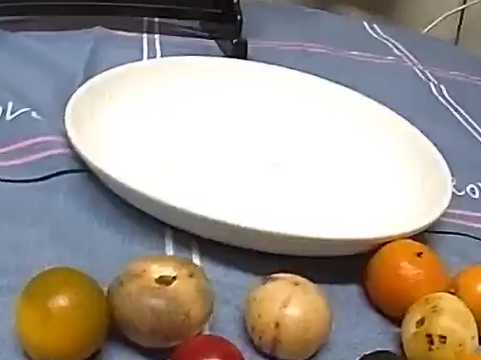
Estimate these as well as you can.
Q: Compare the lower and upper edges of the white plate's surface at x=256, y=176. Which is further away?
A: Upper.
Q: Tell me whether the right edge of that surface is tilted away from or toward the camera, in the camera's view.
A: Away.
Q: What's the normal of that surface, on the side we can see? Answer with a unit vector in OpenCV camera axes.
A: (0.18, -0.85, -0.50)
